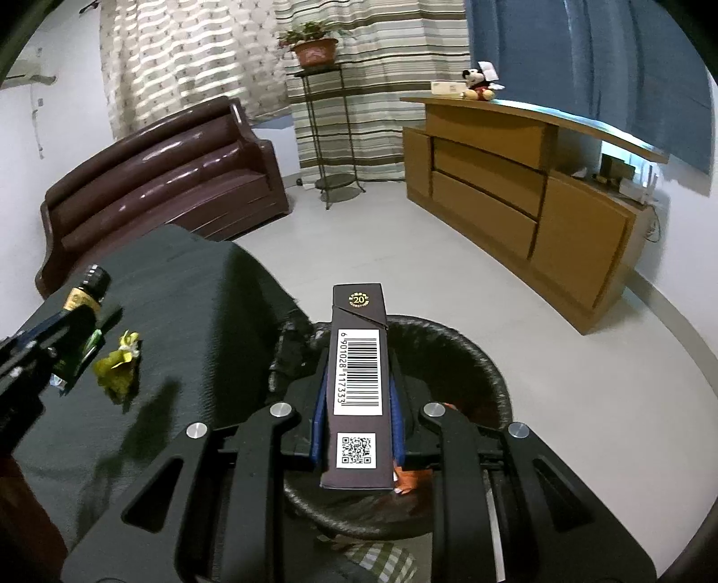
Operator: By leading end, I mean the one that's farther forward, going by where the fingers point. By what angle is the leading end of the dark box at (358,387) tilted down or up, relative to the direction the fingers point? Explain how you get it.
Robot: Ends: upper (359,283); lower (356,489)
Axis, lower to upper (right, down, forward): [0.01, -0.70, 0.71]
Fingers: [0.00, -0.26, 0.97]
Result: up by 29 degrees
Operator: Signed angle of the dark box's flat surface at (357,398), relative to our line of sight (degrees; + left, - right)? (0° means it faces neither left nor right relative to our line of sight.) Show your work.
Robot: Normal (right, down, forward): [0.00, -0.71, -0.70]
Result: 0
